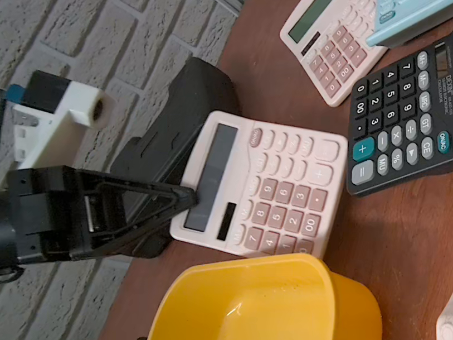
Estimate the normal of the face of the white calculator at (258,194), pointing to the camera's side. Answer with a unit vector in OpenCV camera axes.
(-0.63, -0.22, -0.75)
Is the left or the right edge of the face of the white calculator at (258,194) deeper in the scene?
the left edge
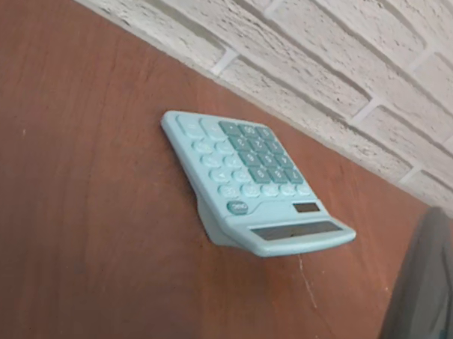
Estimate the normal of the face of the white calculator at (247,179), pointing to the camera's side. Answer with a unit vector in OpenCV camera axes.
(0.51, -0.71, -0.48)
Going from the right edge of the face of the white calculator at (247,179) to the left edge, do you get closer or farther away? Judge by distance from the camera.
closer
